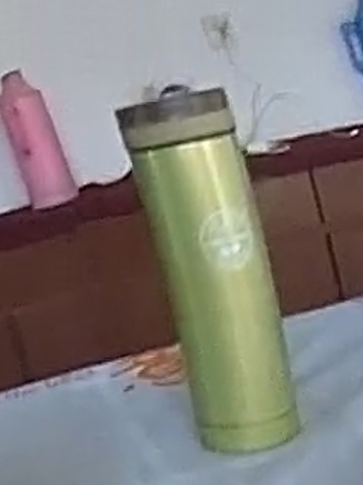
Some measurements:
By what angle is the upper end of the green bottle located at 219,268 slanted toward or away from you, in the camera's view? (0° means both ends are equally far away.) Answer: Toward by 9 degrees.
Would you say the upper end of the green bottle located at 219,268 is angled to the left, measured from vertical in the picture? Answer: Yep.
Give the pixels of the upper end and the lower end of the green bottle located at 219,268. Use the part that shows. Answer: 169,90 and 256,450
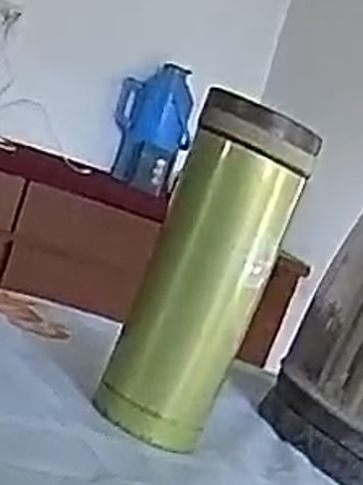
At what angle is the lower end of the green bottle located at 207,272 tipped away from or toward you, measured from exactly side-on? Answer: Away by 4 degrees.
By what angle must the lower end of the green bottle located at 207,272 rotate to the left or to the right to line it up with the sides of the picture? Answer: Turn it right by 20 degrees.
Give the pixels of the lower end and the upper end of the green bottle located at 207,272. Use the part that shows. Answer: 141,439 and 264,105
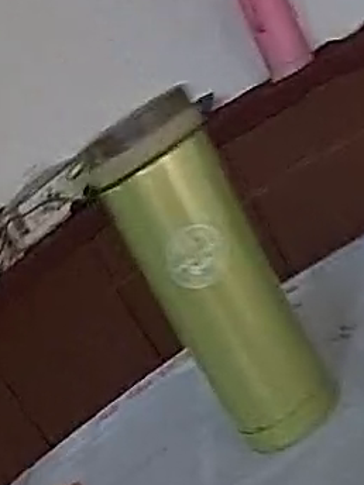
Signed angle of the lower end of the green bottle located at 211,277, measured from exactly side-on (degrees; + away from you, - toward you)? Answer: 14
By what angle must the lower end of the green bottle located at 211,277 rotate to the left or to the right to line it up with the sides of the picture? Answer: Turn it left by 28 degrees.
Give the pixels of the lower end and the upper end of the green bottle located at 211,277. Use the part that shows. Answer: 305,436 and 131,113
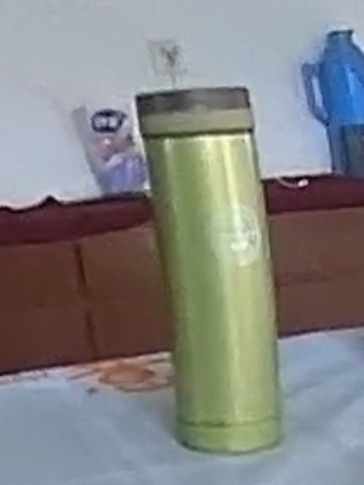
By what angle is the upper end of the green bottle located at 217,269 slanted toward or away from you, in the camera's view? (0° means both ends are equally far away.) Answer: Toward by 6 degrees.
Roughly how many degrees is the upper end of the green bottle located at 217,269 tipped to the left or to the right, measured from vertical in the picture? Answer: Left by 6 degrees.
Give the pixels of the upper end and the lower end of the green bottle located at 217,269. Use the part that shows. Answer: 193,88 and 230,453
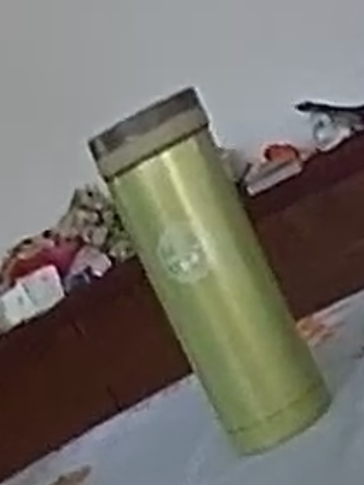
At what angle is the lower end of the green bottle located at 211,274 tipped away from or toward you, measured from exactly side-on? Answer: Away by 7 degrees.
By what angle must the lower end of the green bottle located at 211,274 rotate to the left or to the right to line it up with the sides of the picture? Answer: Turn it left by 22 degrees.
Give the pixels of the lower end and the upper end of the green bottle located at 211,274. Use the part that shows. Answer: 283,439 and 147,107
